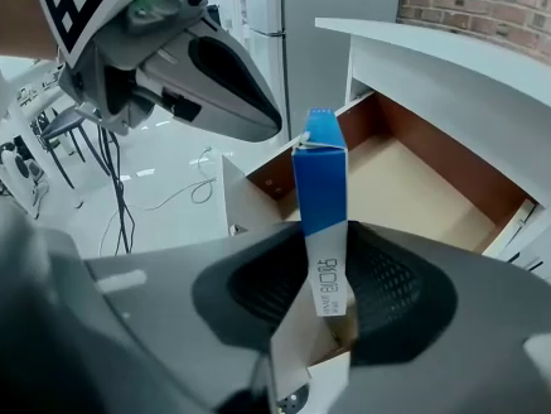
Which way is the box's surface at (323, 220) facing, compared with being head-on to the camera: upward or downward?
downward

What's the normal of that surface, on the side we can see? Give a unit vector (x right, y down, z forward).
[-0.20, 0.61, -0.77]

